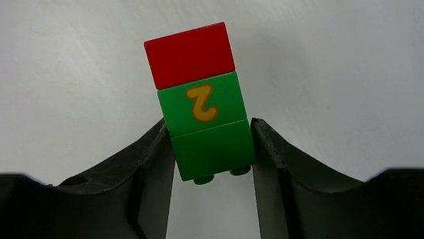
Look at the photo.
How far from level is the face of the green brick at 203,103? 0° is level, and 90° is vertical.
8 deg
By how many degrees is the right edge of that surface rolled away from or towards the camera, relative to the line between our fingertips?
away from the camera by 3 deg
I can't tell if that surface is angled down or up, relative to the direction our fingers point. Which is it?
up
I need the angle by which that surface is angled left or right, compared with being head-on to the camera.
0 deg
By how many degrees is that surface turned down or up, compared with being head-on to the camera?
down by 13 deg
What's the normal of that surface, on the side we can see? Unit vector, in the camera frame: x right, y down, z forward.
x=0.03, y=0.28, z=-0.96
